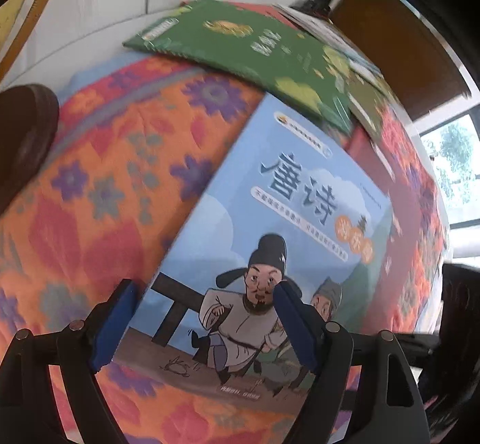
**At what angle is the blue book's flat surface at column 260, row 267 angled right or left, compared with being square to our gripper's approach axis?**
right by 8°

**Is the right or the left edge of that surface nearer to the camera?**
the left edge

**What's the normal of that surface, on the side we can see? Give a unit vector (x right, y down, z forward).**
(0.31, -0.16, -0.94)

